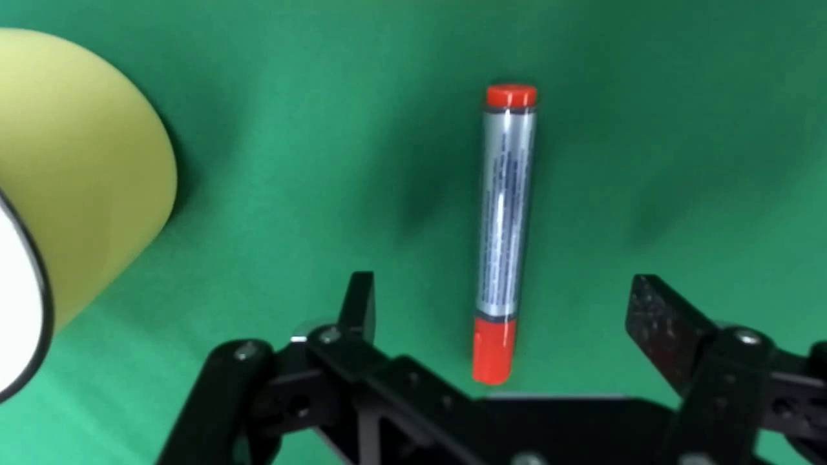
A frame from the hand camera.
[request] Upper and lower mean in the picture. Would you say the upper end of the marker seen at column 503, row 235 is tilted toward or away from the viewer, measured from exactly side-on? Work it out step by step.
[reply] Ends: upper column 514, row 84; lower column 491, row 384
Axis, lower to upper (right, down, forward): x=-0.02, y=-0.90, z=-0.43
Result: Toward
